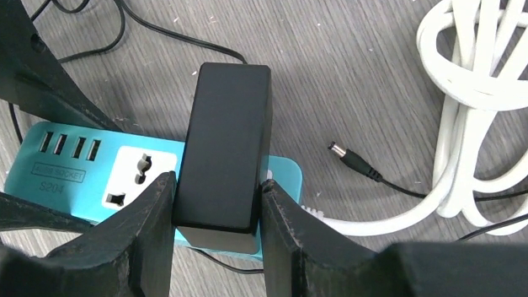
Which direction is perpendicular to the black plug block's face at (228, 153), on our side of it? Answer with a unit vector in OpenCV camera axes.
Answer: x=-0.01, y=-0.32, z=-0.95
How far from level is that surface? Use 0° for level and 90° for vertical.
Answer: 23 degrees
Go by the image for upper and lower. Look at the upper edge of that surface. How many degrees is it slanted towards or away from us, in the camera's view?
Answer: 18 degrees away from us
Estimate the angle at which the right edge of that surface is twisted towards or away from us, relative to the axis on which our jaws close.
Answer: 6 degrees towards us
